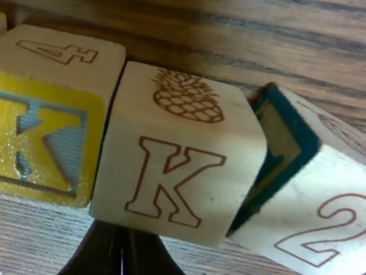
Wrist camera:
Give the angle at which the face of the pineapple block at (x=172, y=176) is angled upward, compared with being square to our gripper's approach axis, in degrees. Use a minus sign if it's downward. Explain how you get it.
Normal (right, down, forward): (0.05, 0.53, -0.85)
Fingers: (-0.17, -0.51, 0.84)
Result: -1
